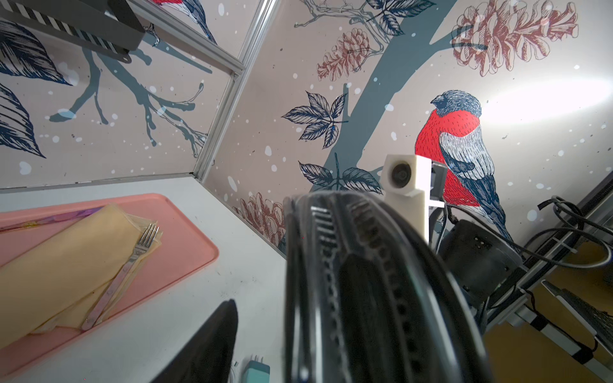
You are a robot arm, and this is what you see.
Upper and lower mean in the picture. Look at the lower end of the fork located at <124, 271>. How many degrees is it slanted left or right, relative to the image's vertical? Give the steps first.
Ends: lower <83, 330>; upper <157, 224>
Result: Left by 35 degrees.
